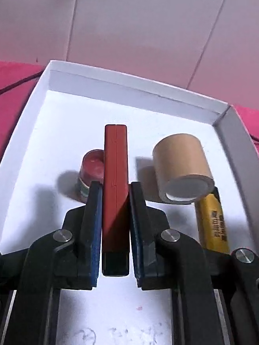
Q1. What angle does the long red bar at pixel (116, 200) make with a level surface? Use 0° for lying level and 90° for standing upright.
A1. 12°.

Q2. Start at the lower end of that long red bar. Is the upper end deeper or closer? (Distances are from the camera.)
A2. Deeper.

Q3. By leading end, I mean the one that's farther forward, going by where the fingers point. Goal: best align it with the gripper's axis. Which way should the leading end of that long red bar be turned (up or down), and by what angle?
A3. Turn it down by 40°.

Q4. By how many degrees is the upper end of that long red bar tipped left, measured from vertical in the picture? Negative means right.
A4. 0

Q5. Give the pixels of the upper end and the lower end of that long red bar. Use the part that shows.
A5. (116, 124) and (115, 276)

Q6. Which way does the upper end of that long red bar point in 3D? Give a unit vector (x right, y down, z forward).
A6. (-0.02, -0.91, 0.42)

